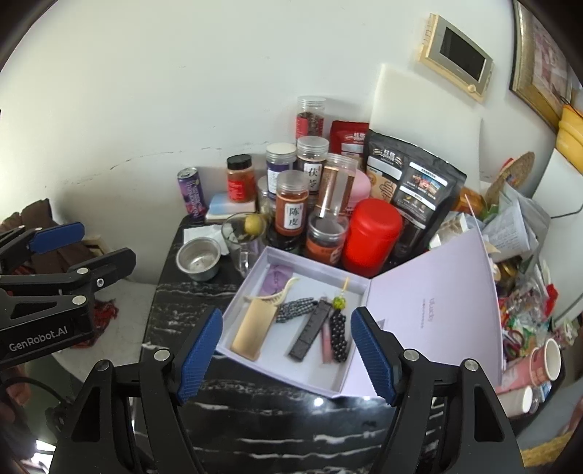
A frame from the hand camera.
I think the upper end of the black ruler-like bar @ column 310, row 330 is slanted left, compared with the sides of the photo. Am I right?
No.
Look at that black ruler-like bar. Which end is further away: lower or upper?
Upper.
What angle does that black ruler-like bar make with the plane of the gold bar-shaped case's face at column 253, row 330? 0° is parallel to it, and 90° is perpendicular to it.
13°.
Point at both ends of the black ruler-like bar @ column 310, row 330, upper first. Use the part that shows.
column 326, row 300 and column 294, row 359
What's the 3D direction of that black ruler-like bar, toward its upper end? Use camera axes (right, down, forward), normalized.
x=0.49, y=-0.69, z=0.54
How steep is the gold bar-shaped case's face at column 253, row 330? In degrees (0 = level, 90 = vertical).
19°.
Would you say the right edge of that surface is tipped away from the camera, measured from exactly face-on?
No.
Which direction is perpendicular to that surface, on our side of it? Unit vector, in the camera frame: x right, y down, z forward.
x=-0.09, y=-0.44, z=-0.89
